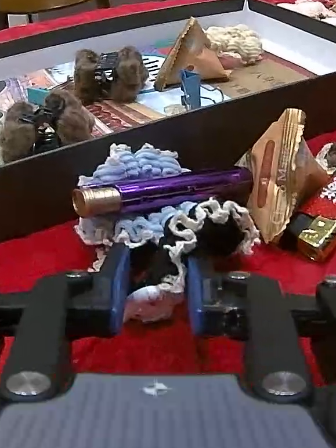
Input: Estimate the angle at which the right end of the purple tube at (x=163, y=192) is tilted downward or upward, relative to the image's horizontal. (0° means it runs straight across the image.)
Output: 9° up.
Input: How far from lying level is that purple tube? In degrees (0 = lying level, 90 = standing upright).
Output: 12°.
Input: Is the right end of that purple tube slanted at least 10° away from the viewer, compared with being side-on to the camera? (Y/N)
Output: Y
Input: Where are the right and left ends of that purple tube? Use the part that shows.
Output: (x=252, y=177) and (x=73, y=205)
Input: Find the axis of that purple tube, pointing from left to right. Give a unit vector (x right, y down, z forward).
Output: x=0.89, y=-0.17, z=0.42
